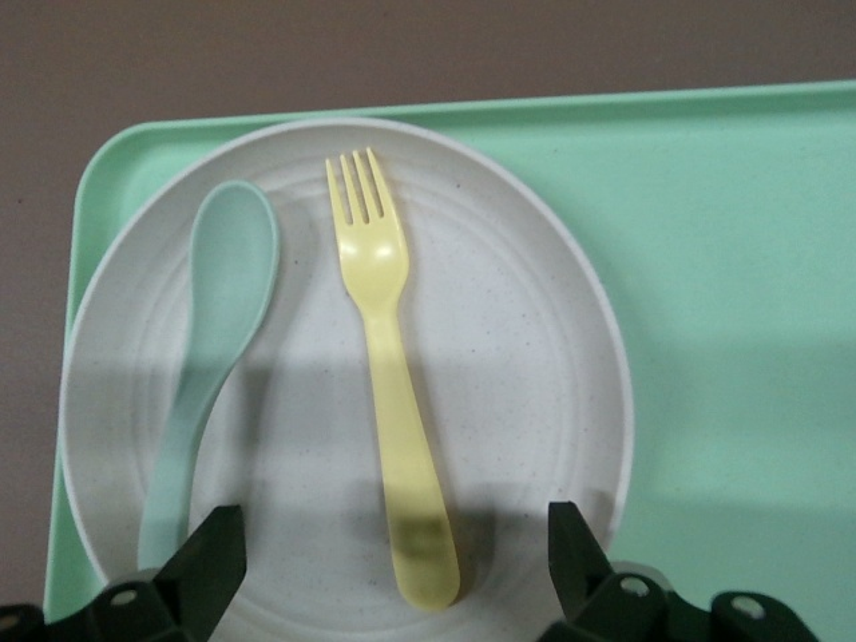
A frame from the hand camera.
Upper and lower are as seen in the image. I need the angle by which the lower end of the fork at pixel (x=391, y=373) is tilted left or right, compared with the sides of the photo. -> right by 10 degrees
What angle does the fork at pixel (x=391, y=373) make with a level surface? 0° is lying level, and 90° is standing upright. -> 0 degrees
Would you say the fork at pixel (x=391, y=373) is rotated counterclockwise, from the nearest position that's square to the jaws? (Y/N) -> Y
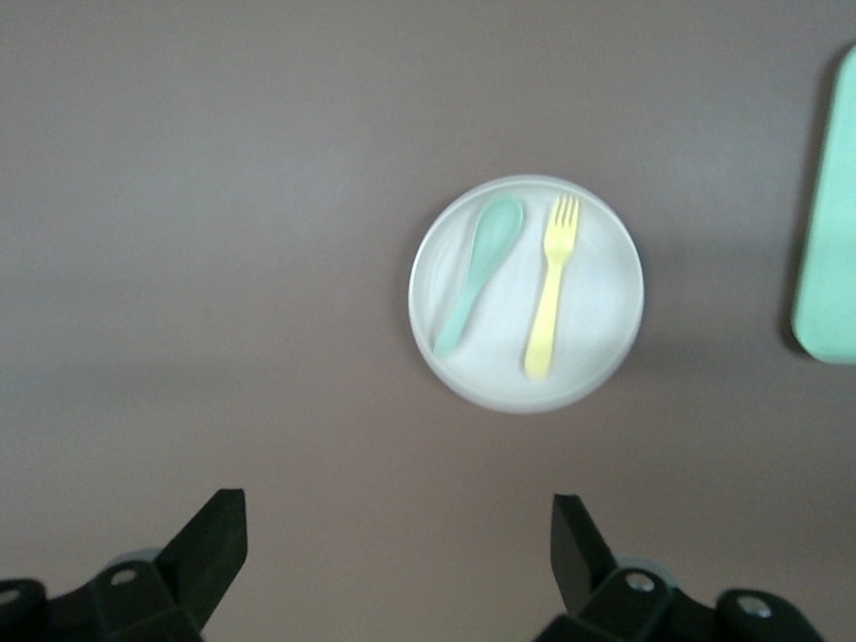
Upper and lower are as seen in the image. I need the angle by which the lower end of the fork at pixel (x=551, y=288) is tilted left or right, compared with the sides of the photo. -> left by 10 degrees
